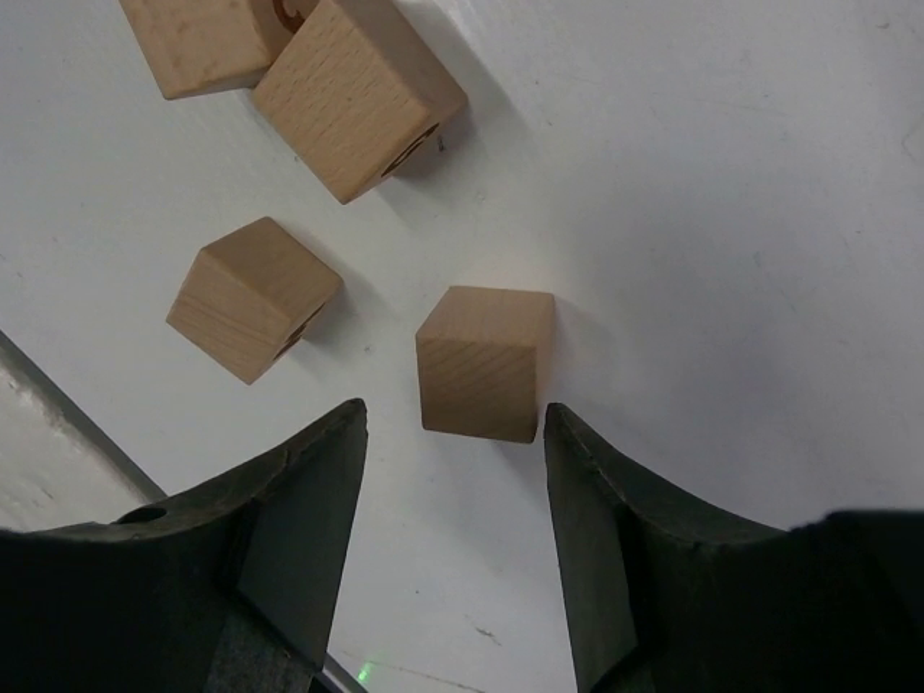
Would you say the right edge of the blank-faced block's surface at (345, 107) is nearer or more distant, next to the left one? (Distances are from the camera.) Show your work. Normal (right, down, forward): [-0.25, 0.47, -0.85]
Result: nearer
